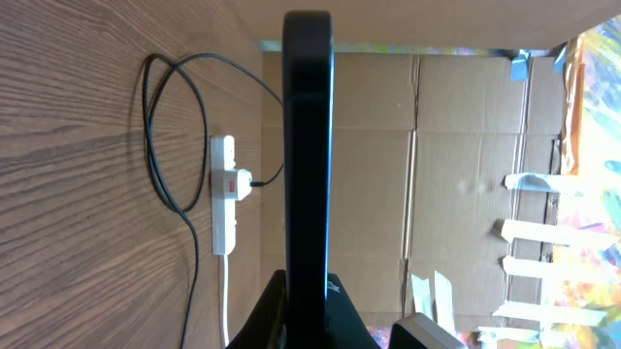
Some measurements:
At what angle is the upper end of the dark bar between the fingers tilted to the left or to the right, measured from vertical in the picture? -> 0 degrees
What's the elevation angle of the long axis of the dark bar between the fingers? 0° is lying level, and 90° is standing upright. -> 0 degrees
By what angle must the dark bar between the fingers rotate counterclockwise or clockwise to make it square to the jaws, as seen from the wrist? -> 0 degrees
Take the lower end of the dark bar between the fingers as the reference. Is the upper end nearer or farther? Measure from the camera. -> nearer
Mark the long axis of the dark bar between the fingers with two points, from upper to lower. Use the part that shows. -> (307, 11) and (308, 348)
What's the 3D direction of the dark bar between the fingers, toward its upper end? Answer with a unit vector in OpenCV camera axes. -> (0.00, -0.95, -0.32)
